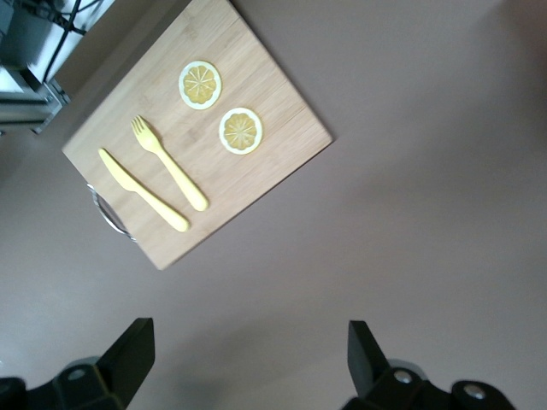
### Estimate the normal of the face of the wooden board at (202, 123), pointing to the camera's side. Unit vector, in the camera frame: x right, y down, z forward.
[-0.21, 0.24, -0.95]

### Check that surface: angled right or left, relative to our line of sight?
Left.

